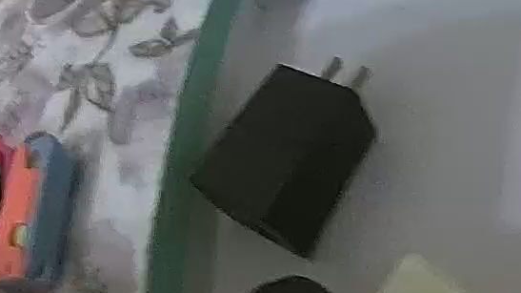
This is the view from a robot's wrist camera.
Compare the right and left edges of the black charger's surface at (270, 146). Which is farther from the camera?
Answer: The left edge.
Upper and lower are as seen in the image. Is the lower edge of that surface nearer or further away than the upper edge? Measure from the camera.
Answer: Nearer.
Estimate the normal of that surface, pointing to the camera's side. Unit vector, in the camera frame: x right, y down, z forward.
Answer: [-0.44, -0.55, -0.71]
